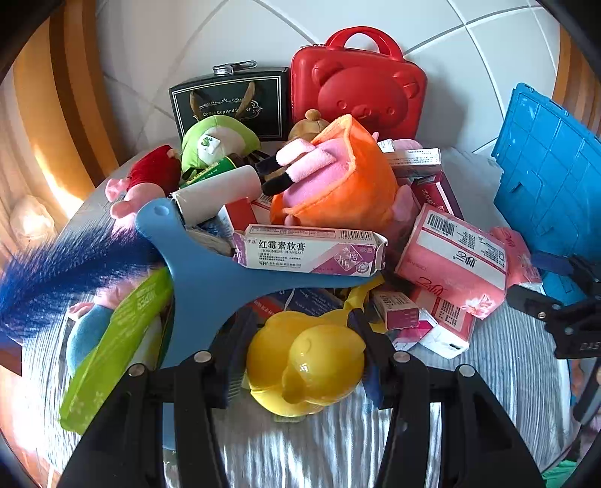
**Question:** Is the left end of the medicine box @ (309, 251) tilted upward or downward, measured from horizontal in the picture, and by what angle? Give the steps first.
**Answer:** Ends: left (232, 244); right (385, 258)
Result: 5° upward

